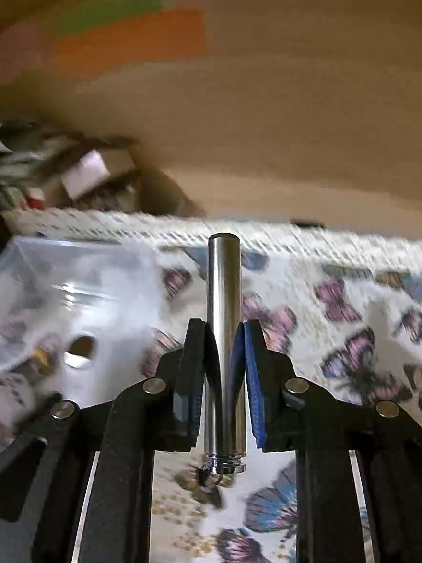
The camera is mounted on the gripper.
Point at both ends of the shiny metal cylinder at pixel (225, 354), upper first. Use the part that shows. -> (225, 233) and (224, 474)
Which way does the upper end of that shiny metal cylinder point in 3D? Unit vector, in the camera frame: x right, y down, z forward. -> (0.02, -0.93, 0.38)
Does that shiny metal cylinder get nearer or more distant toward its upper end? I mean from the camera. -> More distant
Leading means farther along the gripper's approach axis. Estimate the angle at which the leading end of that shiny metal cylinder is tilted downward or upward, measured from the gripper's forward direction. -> 48° upward
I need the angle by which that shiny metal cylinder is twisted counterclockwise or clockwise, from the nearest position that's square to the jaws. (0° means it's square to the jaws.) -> 0°
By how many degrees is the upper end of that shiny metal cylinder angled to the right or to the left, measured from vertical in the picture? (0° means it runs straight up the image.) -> 0°
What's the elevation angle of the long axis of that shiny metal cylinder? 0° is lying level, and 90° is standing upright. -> 20°
